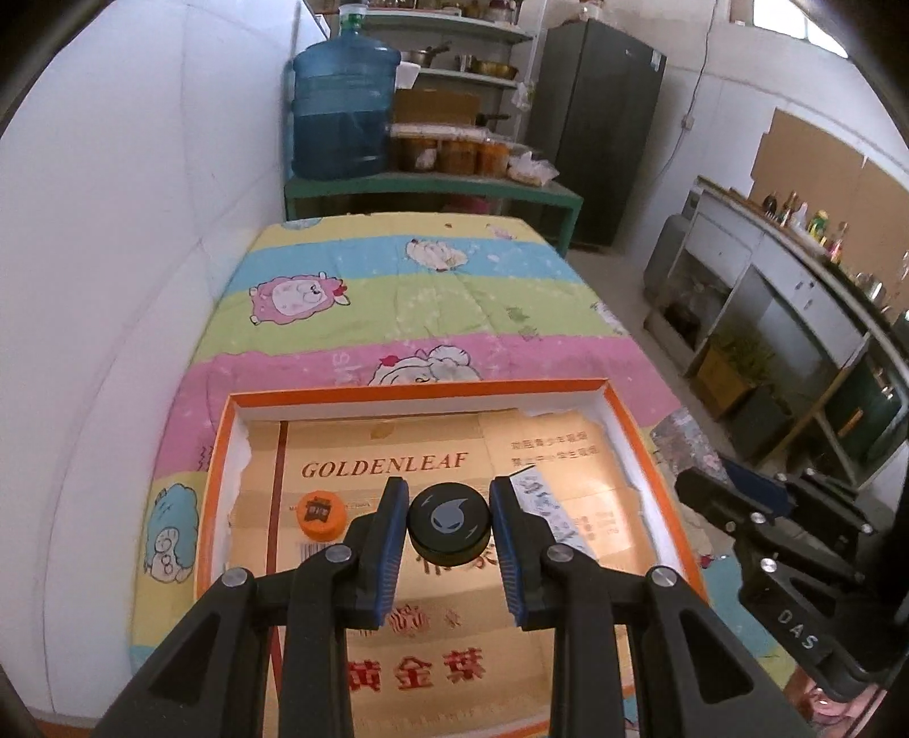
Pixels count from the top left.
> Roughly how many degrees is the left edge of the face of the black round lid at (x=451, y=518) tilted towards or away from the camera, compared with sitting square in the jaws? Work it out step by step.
Normal (right, down, forward): (0.03, -0.70, -0.71)
Line between the fingertips: (1.00, 0.01, 0.03)
Result: 0 degrees
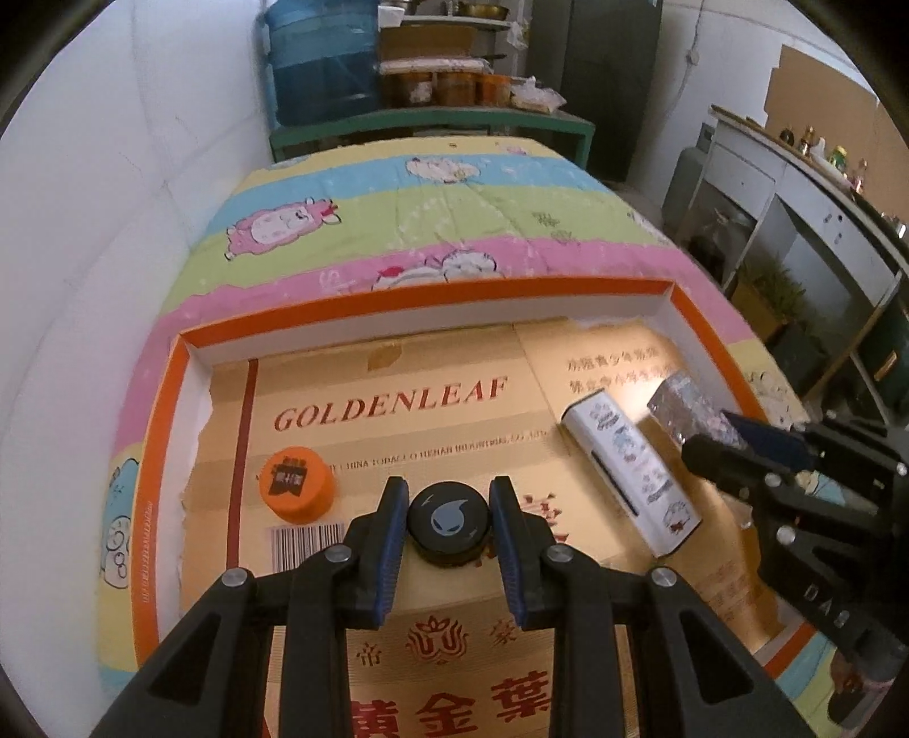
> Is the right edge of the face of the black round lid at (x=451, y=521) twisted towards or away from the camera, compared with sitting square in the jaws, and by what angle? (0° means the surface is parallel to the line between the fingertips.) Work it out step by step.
Normal (right, down, forward): (-0.13, -0.54, -0.83)
Line between the fingertips: (1.00, 0.01, 0.03)
Result: 9 degrees towards the camera
